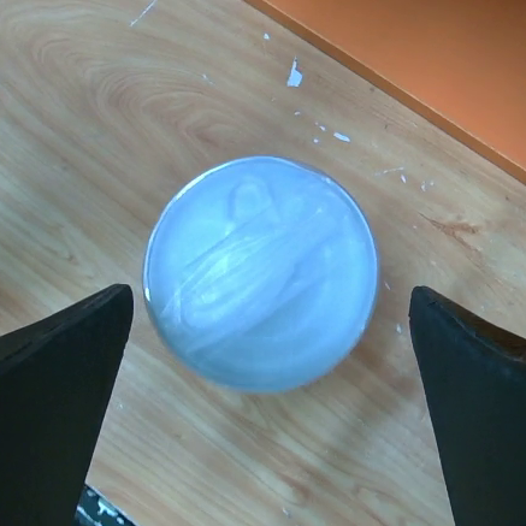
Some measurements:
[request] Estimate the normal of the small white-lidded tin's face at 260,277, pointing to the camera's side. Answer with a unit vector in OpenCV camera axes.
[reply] [-0.15, -0.08, -0.99]
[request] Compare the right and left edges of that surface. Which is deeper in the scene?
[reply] left
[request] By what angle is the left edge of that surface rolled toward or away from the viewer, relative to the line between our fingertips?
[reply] away by 5°
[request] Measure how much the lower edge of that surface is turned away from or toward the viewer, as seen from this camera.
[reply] toward by 3°
